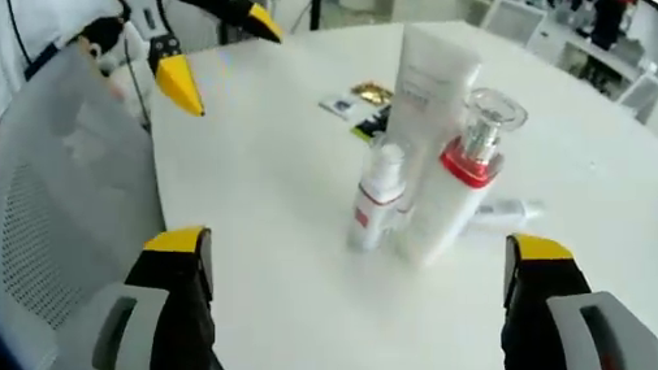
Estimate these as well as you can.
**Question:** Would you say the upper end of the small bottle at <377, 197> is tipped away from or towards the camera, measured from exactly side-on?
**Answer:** towards

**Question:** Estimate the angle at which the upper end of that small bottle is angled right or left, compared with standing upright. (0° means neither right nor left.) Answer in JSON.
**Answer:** {"direction": "right", "degrees": 1}

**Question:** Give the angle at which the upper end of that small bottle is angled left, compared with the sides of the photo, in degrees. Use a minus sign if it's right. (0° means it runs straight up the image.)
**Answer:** -17

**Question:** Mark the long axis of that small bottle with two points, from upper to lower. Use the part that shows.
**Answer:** <393, 144> and <360, 250>

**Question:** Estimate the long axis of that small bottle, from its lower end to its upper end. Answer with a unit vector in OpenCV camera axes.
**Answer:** x=0.10, y=-0.70, z=-0.71

